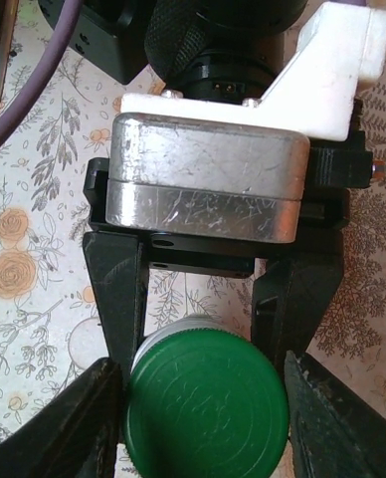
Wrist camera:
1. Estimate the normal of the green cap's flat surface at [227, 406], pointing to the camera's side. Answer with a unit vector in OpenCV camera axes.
x=0.13, y=-0.14, z=-0.98
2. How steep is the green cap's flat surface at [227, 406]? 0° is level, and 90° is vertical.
10 deg
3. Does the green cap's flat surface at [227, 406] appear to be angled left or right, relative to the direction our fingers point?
Right
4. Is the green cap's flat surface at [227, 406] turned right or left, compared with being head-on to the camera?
Right
